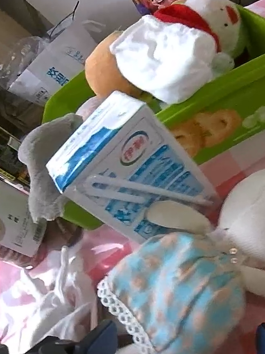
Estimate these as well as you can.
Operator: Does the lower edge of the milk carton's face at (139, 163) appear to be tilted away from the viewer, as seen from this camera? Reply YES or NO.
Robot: YES
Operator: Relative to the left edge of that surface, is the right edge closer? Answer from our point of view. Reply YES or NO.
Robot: NO
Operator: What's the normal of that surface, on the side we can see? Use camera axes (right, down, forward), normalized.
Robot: [0.44, 0.40, -0.80]
